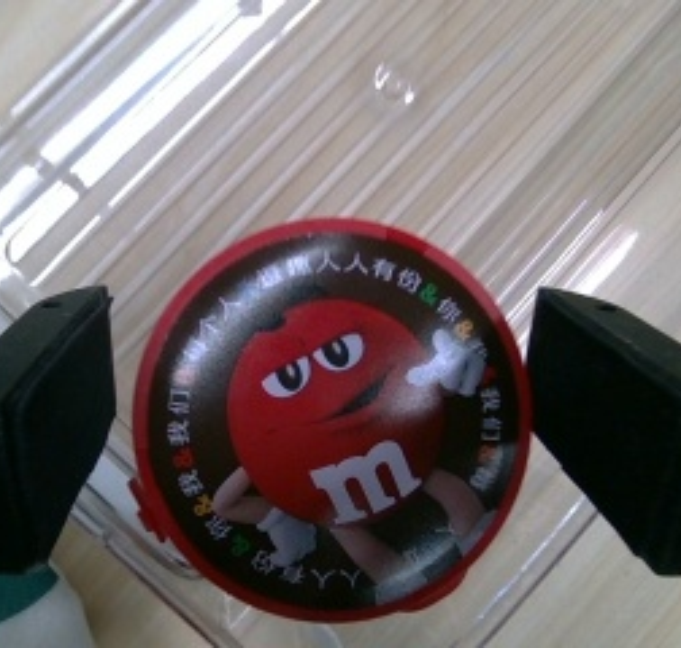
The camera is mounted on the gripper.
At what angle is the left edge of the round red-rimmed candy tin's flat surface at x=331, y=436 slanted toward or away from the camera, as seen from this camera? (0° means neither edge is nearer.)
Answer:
toward the camera by 7°
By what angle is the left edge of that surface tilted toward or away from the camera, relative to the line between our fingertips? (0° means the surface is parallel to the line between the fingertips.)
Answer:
toward the camera by 2°
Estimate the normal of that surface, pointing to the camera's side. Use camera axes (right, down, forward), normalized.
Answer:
[0.15, -0.06, -0.99]
